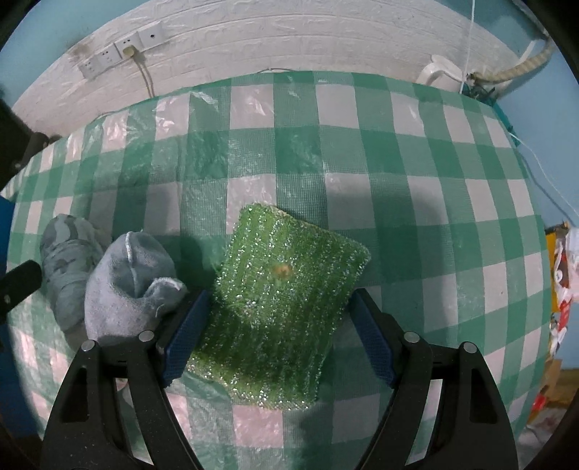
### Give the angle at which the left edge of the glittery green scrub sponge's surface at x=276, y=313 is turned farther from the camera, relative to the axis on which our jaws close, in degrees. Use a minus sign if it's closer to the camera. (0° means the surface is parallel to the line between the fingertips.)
0

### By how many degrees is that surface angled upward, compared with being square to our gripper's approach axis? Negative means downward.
27

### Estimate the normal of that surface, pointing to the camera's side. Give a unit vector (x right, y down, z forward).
(0.04, -0.22, -0.98)

